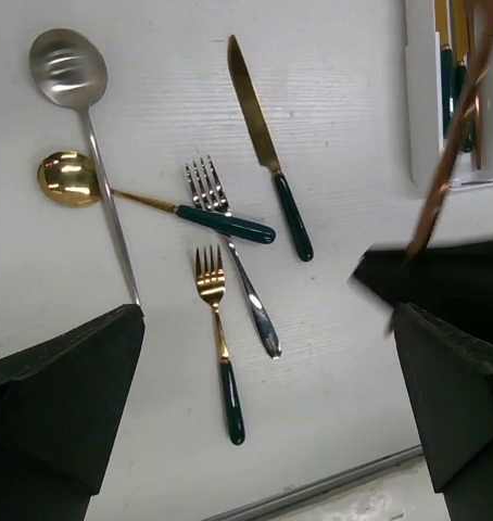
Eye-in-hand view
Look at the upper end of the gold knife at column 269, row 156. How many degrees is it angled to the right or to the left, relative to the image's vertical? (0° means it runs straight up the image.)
Left by 21°
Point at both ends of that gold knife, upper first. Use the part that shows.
column 224, row 39 and column 309, row 260
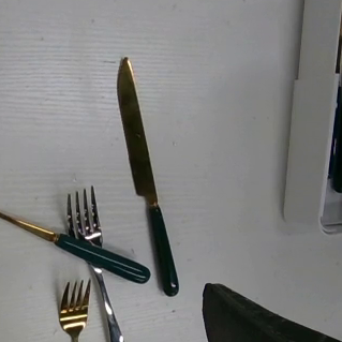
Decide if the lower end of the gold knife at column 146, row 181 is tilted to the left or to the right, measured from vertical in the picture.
Right
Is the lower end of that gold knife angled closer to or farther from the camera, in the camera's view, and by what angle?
Farther by 10°
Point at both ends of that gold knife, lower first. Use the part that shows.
column 173, row 295 and column 117, row 59
